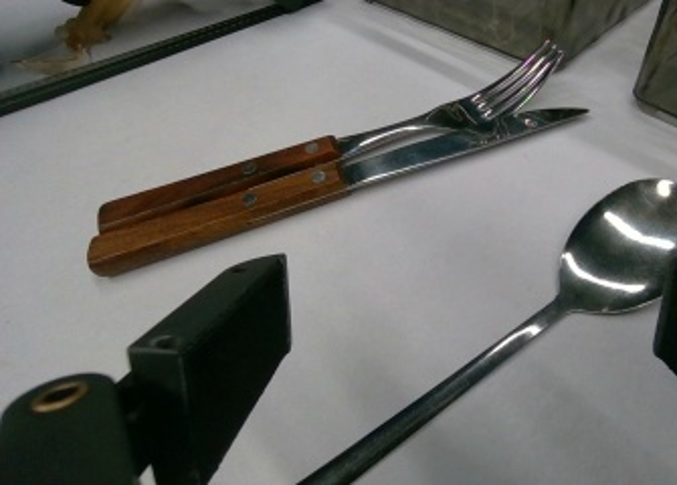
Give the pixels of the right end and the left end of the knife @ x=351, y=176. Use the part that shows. x=585, y=104 and x=85, y=259
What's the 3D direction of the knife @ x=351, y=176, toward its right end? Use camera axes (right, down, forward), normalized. x=0.95, y=-0.32, z=-0.02
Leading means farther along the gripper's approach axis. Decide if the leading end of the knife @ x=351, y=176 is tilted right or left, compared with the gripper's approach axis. Right.
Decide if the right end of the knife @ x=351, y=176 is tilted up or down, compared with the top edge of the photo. Up.
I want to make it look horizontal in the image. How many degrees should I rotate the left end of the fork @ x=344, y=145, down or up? Turn it up by 16 deg.
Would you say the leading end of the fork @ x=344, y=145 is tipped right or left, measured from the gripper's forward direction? Right.
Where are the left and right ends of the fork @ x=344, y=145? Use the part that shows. x=94, y=220 and x=568, y=80
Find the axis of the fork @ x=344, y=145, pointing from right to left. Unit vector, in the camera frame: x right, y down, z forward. x=-0.95, y=0.32, z=0.00
